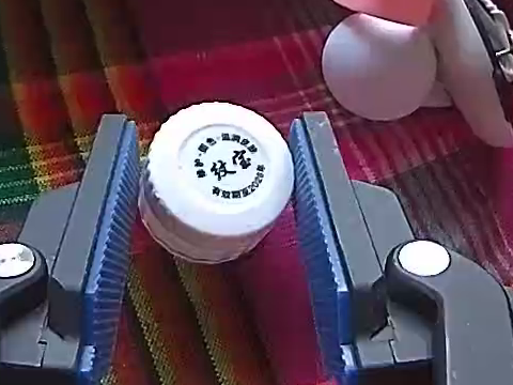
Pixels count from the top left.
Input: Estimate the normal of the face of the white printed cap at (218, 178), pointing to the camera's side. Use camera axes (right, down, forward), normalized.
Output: (0.22, -0.33, -0.92)
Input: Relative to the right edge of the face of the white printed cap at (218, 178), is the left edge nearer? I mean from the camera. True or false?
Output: True
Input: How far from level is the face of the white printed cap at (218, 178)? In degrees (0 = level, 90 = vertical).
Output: 4 degrees
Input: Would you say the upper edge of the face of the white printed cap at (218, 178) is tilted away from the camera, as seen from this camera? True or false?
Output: True
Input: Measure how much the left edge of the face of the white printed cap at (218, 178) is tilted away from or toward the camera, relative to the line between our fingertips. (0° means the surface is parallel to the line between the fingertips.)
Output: Toward the camera by 9 degrees
